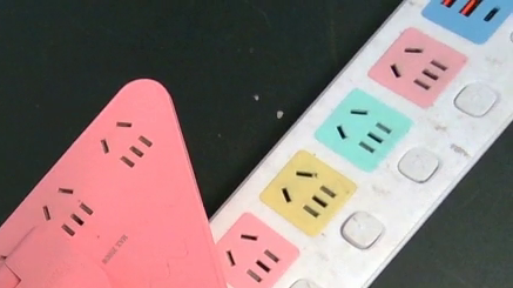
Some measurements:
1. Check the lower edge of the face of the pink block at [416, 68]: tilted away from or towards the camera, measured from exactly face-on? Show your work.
Normal (right, down, forward): (0.02, -0.48, -0.88)
Result: Towards the camera.
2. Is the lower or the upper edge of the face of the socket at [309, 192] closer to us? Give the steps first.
Normal (right, down, forward): (0.03, -0.48, -0.88)
Result: The lower edge.
